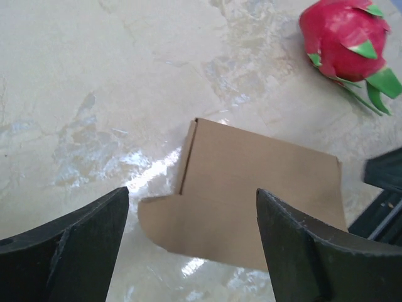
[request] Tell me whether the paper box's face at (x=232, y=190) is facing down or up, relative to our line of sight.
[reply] Up.
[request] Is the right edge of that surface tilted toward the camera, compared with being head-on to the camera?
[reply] Nope.
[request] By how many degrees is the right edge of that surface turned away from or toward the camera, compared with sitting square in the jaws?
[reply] 13 degrees away from the camera.
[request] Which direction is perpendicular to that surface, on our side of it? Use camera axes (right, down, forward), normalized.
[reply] [0.22, -0.36, -0.91]
